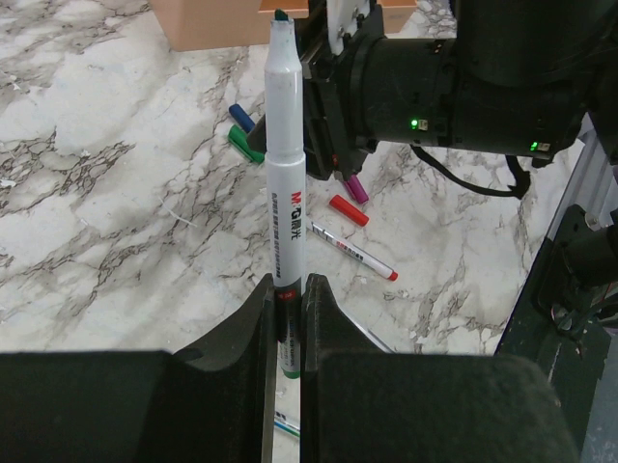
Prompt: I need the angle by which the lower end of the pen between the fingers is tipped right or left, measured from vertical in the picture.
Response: right by 2°

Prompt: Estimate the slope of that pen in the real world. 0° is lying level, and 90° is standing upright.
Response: 55°

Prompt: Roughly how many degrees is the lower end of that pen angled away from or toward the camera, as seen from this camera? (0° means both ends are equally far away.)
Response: away by 40°

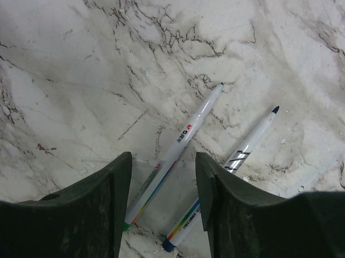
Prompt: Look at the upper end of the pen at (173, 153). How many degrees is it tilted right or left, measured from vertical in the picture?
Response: right by 35°

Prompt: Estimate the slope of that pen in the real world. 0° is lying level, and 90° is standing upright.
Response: 1°

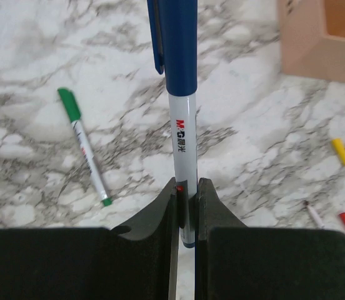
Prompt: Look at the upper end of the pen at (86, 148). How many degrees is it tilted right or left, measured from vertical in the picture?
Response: left by 20°

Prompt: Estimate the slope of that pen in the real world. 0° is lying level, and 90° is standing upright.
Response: 1°

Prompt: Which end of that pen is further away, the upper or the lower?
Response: upper

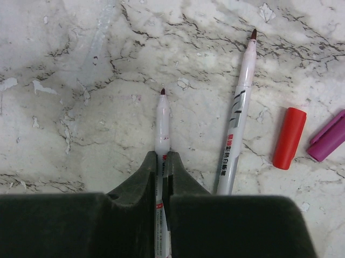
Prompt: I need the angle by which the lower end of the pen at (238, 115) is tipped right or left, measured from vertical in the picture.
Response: left by 11°

